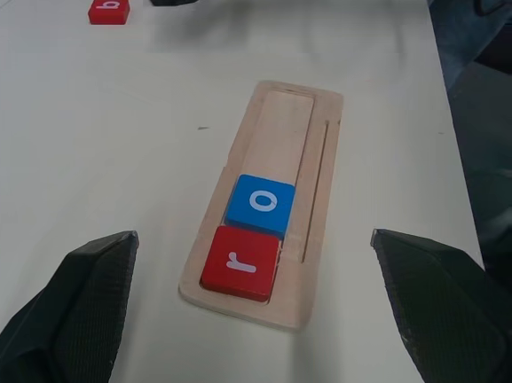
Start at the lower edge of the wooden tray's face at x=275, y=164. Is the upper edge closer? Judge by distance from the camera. no
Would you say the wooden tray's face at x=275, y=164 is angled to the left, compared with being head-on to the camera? no
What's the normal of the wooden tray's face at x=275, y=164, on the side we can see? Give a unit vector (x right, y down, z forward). x=0.08, y=-0.64, z=-0.76
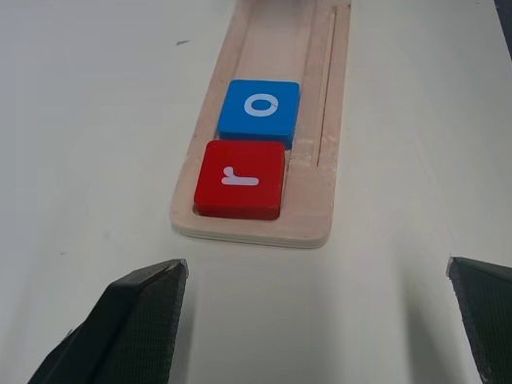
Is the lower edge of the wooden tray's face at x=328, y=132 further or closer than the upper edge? closer
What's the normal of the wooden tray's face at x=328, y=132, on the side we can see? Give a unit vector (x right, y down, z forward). x=-0.11, y=-0.59, z=-0.80
